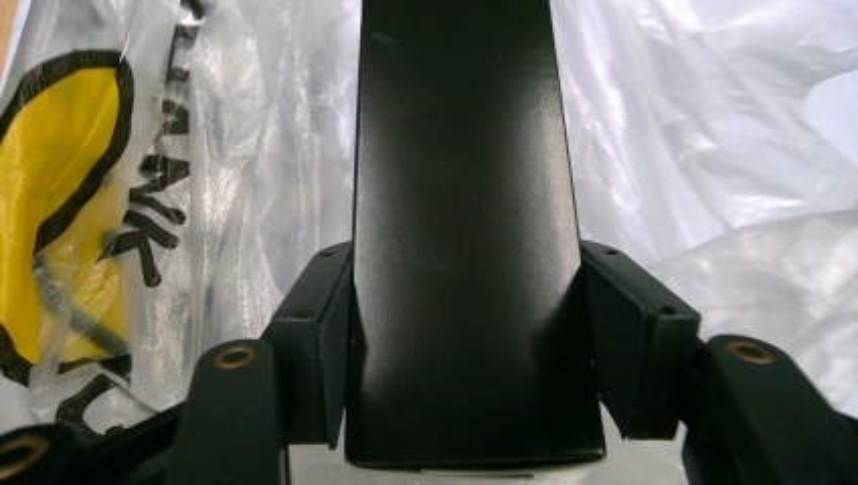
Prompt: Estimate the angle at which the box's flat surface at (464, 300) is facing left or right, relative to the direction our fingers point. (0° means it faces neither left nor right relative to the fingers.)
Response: 0°

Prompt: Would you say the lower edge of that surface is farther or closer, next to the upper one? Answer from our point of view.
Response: closer

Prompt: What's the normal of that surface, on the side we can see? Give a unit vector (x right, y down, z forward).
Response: (0.01, -0.34, -0.94)

